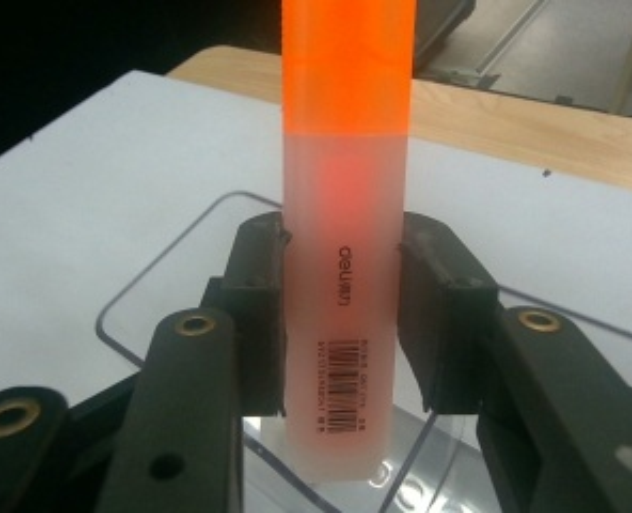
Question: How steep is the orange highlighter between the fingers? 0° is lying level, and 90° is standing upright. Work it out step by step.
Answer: Ends: upper x=356, y=0; lower x=334, y=484
Axis, lower to upper (right, down, forward): x=0.03, y=-0.98, z=-0.20
Up: x=-0.16, y=-0.66, z=-0.74
Result: 52°

